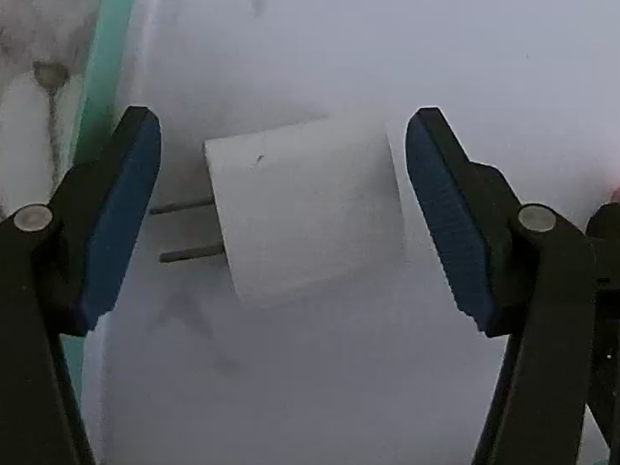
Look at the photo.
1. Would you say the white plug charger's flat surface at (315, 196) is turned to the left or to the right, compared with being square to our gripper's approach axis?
Right
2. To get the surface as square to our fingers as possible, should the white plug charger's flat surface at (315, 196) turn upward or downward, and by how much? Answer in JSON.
{"turn": "down", "degrees": 41}
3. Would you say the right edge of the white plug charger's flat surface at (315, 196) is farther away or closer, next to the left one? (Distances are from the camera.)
Farther away
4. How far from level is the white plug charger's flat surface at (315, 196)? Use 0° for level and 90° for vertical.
13 degrees
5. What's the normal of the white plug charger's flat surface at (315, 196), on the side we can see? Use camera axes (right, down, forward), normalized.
[0.40, 0.03, -0.92]
